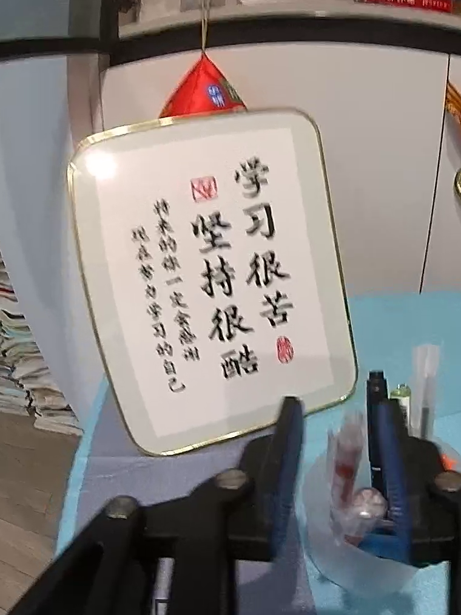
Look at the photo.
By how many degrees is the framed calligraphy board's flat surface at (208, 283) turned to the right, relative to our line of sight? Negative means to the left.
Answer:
4
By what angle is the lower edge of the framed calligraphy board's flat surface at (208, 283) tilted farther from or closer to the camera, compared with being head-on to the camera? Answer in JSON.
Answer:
{"direction": "farther", "degrees": 3}
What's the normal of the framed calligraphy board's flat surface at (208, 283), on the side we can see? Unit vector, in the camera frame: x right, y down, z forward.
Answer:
(0.14, 0.11, -0.98)
